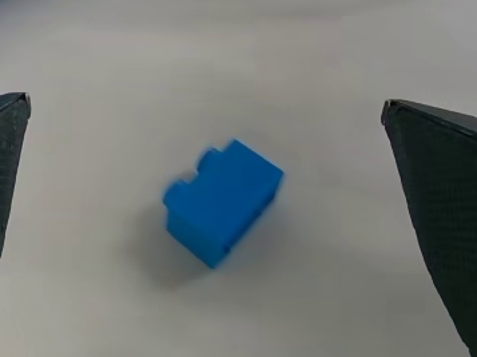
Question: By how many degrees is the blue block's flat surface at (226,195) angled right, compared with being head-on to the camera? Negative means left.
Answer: 3

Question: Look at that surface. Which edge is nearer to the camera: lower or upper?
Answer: lower

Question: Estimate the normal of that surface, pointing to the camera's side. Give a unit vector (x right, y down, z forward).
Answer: (0.06, -0.51, -0.86)

